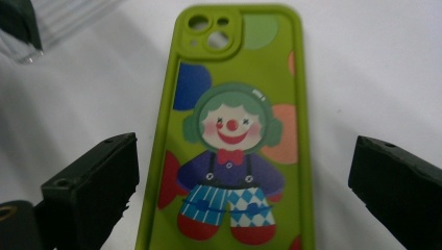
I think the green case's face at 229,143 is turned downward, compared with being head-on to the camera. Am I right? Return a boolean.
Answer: False
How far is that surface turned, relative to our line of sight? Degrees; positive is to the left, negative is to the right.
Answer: 3
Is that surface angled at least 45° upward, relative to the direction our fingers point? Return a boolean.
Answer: False
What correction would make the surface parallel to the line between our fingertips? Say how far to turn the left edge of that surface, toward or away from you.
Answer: Turn it toward me by 6°.
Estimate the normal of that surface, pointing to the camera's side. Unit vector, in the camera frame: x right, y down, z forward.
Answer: [-0.09, -0.33, -0.94]
